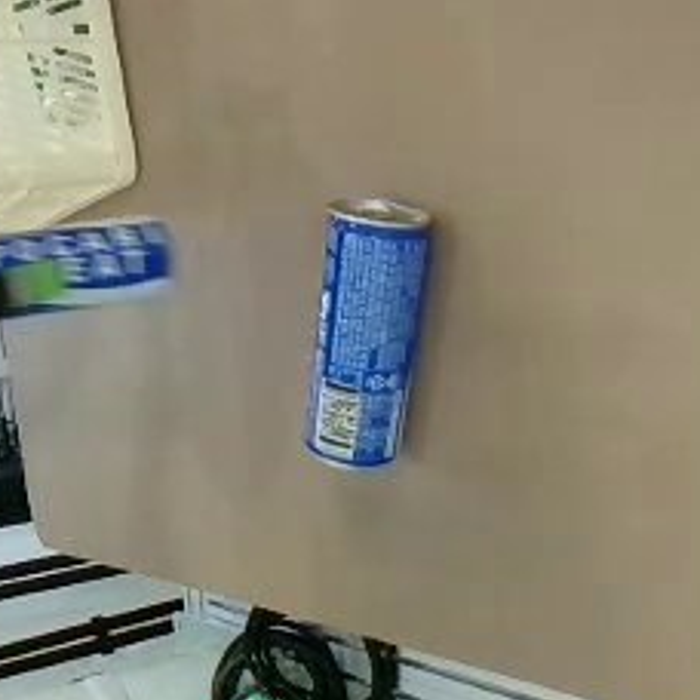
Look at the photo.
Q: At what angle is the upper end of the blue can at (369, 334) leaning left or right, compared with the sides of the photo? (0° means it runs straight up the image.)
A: Right by 8°
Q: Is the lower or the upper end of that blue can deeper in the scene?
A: Lower
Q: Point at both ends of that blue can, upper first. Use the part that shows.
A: (385, 199) and (349, 467)
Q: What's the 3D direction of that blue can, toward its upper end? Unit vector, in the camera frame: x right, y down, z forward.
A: [0.13, -0.94, -0.33]
